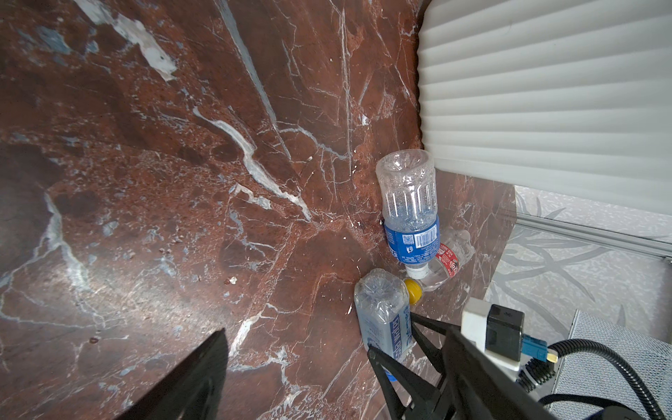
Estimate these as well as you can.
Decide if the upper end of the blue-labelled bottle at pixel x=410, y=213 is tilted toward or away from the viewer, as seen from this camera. Toward
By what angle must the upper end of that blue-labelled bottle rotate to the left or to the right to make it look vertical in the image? Turn it 3° right
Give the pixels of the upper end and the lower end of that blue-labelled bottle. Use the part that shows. x=407, y=149 and x=414, y=279
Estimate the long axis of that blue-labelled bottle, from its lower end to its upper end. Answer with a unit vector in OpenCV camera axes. (-0.19, -0.88, -0.44)
